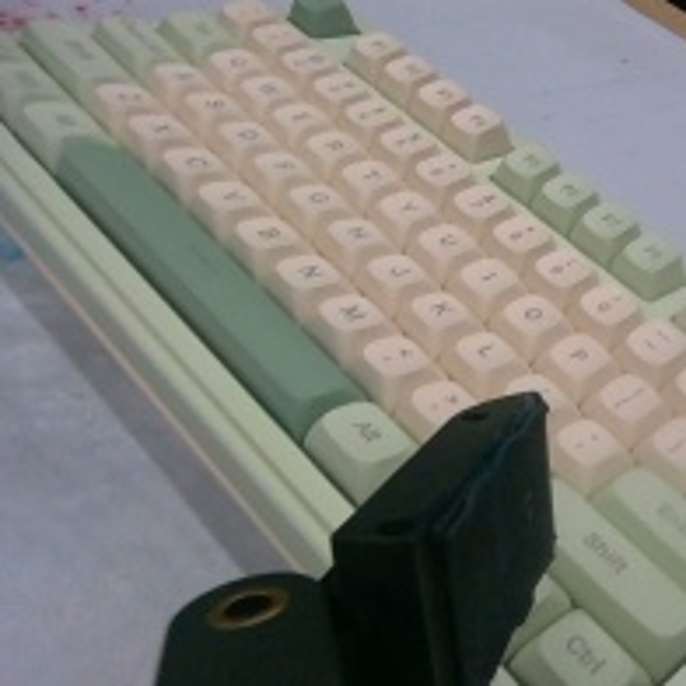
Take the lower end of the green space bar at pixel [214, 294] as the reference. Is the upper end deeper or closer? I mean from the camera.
deeper
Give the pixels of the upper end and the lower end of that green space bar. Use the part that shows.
[68, 140] and [332, 419]
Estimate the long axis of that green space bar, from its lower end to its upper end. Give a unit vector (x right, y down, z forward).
x=-0.50, y=-0.55, z=0.67
